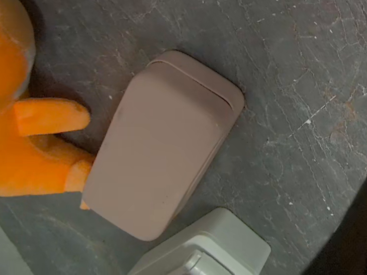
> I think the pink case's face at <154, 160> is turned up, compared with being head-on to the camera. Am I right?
no
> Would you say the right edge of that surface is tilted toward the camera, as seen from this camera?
yes
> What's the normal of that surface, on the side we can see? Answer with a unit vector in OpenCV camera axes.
(-0.57, 0.64, -0.52)
